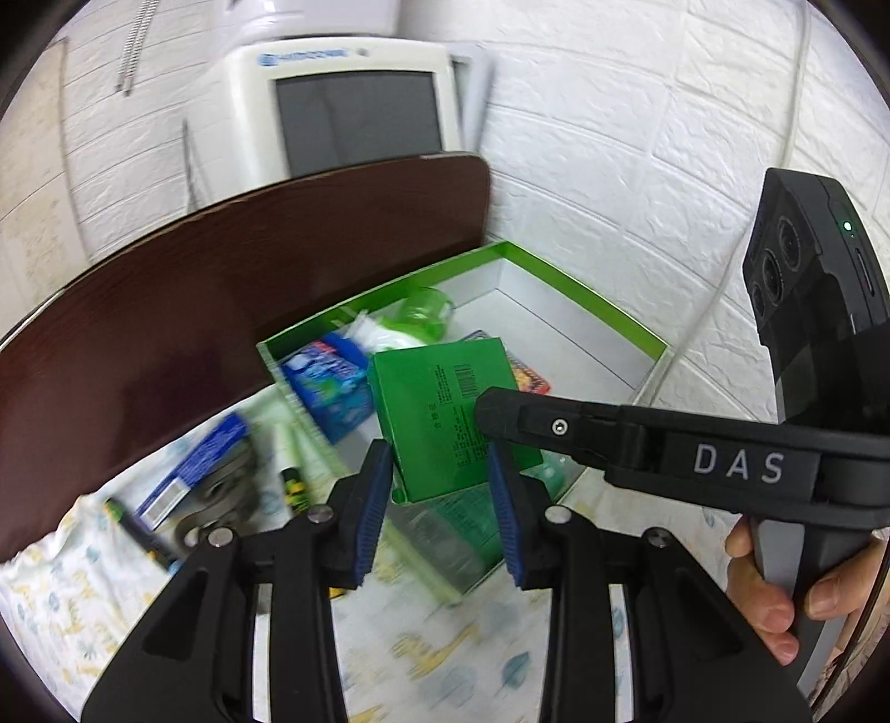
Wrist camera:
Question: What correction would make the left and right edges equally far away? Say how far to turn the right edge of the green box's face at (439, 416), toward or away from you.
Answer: Turn it 18 deg toward me.

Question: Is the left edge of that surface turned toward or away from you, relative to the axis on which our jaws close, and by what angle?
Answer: 18 deg toward.

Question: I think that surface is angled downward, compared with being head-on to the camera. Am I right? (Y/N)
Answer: N

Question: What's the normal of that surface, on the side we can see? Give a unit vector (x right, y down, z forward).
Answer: x=0.31, y=-0.44, z=-0.84

